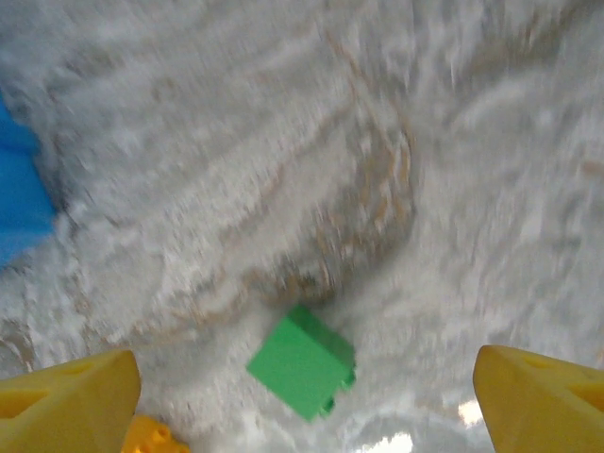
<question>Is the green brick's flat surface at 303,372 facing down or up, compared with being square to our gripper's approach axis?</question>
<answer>up</answer>
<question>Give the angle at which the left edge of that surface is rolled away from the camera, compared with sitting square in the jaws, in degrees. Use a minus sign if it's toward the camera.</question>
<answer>7</answer>
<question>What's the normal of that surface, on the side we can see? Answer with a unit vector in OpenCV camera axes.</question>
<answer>[-0.13, 0.06, -0.99]</answer>
